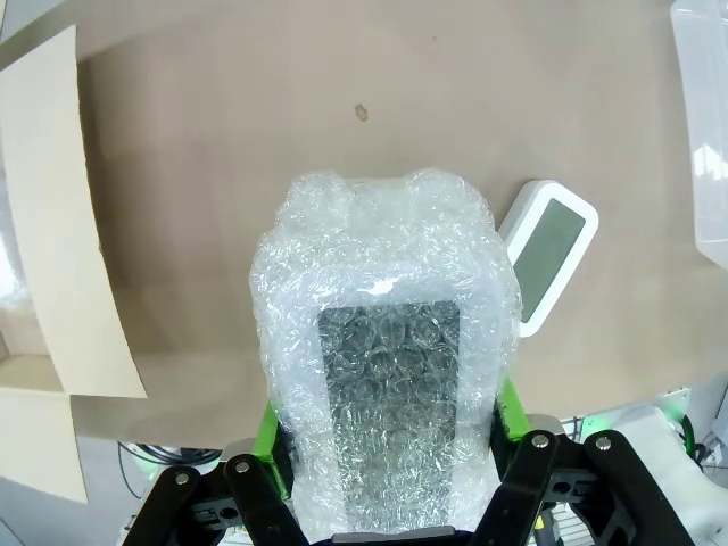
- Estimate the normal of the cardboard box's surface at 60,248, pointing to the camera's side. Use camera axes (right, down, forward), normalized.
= (-0.07, 0.27, -0.96)
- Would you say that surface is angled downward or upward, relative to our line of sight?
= Downward.
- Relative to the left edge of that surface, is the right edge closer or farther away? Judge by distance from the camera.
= Closer.
